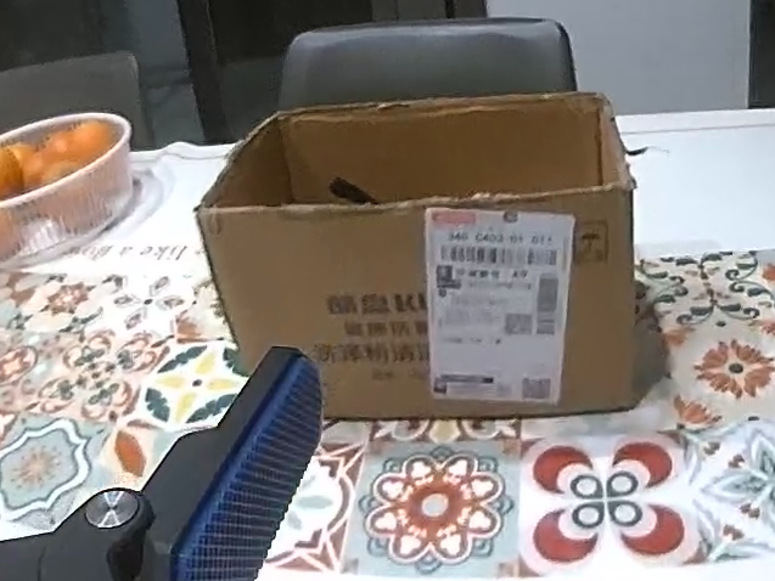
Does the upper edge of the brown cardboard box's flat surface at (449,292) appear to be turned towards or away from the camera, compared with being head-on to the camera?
towards

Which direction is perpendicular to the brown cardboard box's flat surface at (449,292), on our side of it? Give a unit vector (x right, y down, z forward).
[-0.17, 0.57, -0.80]

